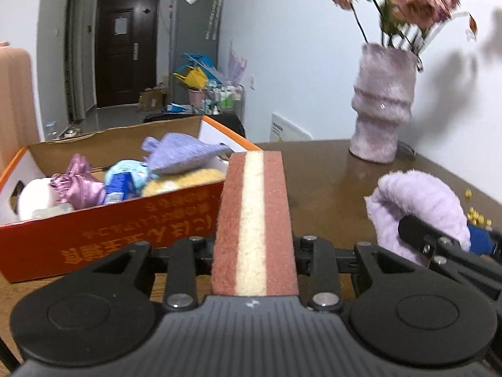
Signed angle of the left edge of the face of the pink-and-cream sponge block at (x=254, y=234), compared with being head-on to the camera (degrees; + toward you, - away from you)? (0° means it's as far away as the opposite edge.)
-2

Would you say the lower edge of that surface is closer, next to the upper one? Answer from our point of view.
yes

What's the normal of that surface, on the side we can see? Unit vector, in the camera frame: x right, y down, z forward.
x=-0.04, y=-0.79, z=-0.61

